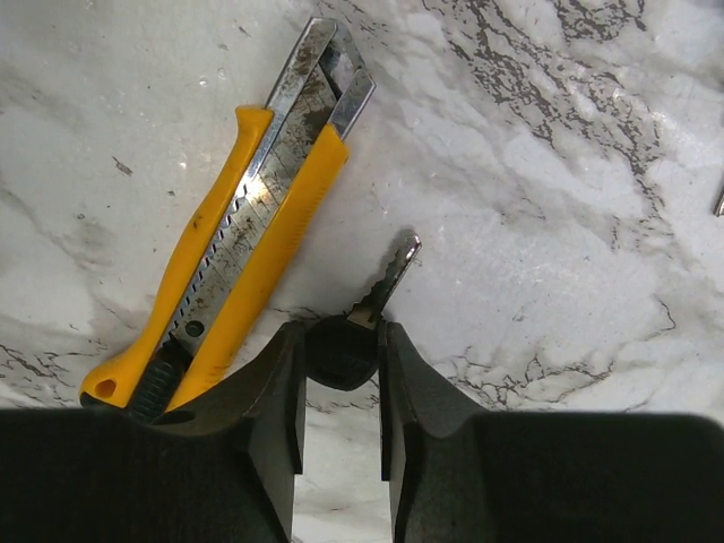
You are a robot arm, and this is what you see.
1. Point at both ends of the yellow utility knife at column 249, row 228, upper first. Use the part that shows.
column 357, row 36 and column 140, row 427
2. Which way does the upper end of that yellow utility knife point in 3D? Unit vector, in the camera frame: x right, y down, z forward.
[0.54, -0.75, -0.39]
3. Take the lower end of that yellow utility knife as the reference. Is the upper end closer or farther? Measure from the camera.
Closer
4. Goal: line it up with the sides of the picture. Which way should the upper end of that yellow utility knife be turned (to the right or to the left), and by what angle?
Turn it 29° to the left
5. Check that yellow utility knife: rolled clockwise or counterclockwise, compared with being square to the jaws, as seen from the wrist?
Clockwise
